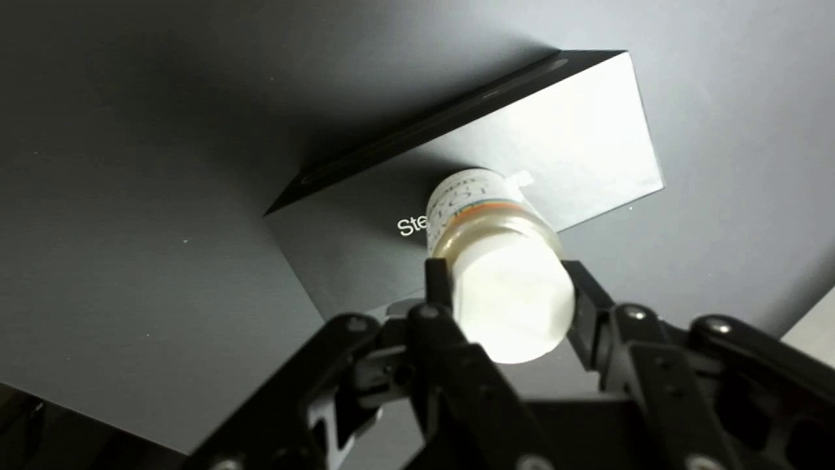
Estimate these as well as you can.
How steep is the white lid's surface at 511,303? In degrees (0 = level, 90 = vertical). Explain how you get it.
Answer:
Normal (right, down, forward): (0.00, 0.13, -0.99)
Up: (0.05, 0.38, -0.92)
Result: 15 degrees
